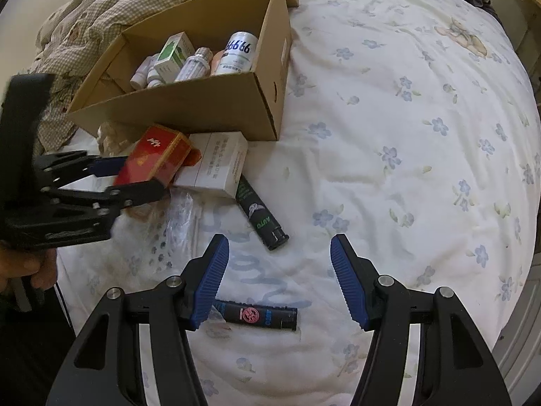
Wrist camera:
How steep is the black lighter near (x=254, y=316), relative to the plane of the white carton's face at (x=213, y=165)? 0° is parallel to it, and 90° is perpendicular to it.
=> 2 degrees.
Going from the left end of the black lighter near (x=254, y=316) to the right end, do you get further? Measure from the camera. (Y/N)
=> N
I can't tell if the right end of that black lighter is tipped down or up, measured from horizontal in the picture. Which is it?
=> Down.
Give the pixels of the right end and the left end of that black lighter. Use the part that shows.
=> (x=297, y=321) and (x=212, y=308)
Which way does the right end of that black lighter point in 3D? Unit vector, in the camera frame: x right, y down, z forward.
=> [0.98, 0.06, -0.16]
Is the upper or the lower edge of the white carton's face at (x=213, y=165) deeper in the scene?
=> Upper.
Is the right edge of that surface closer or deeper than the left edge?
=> Closer.
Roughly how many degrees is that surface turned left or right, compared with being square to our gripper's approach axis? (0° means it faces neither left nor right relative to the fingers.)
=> Left by 10 degrees.
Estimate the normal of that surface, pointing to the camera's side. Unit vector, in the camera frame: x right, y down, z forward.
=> [-0.17, -0.28, -0.94]
